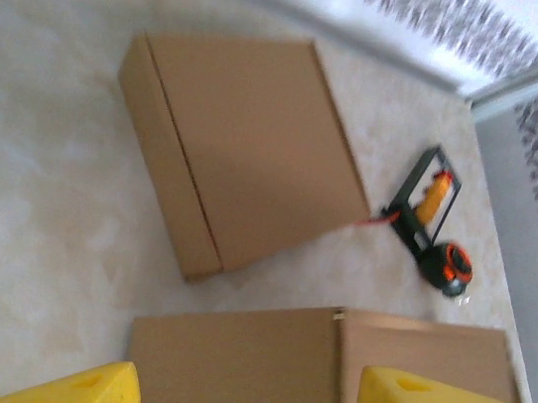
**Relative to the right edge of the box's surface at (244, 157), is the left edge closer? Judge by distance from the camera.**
yes

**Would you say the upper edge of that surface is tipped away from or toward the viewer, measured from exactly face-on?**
away

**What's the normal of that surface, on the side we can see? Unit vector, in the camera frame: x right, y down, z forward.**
x=0.58, y=-0.26, z=-0.77

